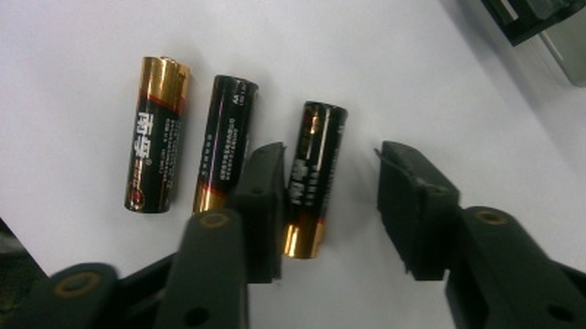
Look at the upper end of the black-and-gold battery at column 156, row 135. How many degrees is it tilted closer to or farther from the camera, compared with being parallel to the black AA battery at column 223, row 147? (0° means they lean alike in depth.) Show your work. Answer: Ends: upper column 170, row 58; lower column 143, row 211
Axis, lower to upper (right, down, forward): (0.21, -0.98, -0.06)
Other ends: upper column 238, row 78; lower column 208, row 215
Other axis, lower to upper: (0.24, -0.96, -0.11)
Result: farther by 3°
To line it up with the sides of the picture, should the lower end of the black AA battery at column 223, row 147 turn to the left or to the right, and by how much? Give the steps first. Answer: Ends: lower column 208, row 215; upper column 238, row 78
Result: turn it right by 12°
